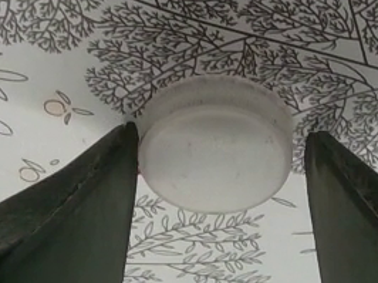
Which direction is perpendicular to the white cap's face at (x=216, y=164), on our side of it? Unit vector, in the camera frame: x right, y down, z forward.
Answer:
[-0.09, 0.61, -0.79]
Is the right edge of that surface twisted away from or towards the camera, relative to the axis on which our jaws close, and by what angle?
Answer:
towards by 2°
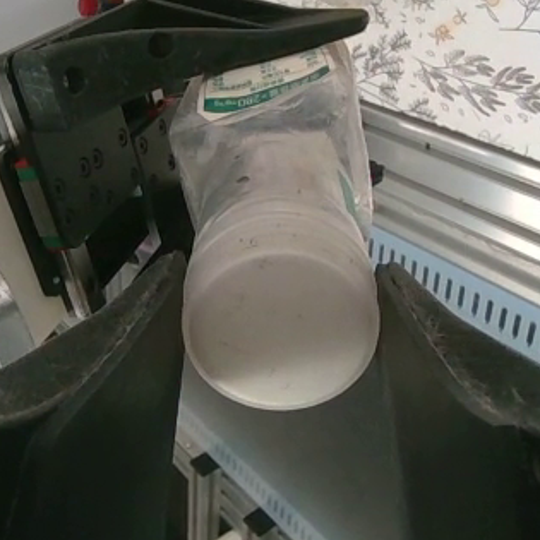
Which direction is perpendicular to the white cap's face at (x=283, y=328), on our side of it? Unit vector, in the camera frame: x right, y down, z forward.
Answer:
[-0.03, 0.45, -0.89]
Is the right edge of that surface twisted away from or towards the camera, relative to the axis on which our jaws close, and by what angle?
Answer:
0°
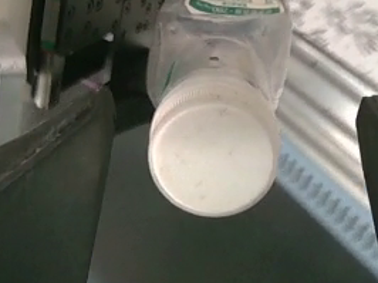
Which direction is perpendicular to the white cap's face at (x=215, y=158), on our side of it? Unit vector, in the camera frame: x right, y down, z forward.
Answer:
[-0.12, 0.35, -0.93]
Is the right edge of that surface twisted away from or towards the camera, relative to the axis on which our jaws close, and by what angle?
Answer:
towards by 2°
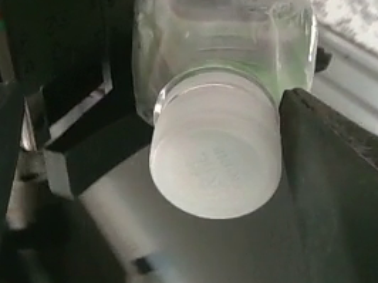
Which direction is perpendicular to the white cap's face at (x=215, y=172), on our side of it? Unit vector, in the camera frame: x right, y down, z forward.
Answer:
[-0.11, 0.52, -0.85]
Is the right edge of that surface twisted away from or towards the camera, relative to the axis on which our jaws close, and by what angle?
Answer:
towards by 9°
